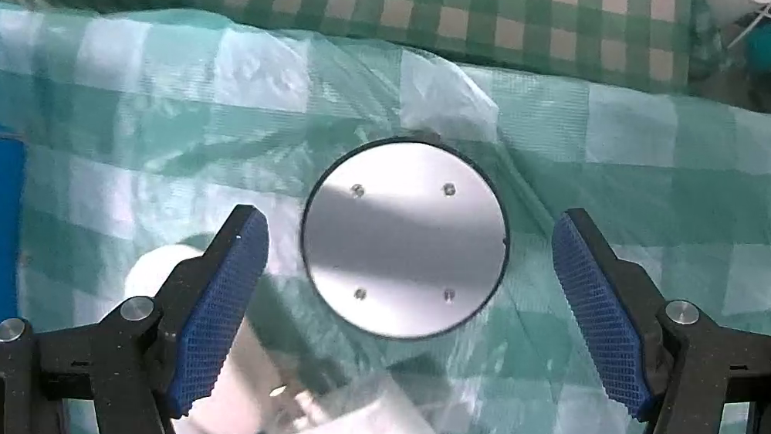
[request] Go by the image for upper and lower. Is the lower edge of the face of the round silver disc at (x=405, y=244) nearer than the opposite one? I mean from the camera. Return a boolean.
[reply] False
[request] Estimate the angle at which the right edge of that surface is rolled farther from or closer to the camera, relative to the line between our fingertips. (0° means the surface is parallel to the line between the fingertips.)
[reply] Closer to the camera by 2 degrees.
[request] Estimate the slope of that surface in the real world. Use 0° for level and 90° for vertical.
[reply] 1 degree.
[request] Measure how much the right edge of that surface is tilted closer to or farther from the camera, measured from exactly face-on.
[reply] Closer to the camera by 2 degrees.
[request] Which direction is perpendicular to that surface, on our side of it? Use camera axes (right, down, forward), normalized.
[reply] [-0.08, 0.14, -0.99]
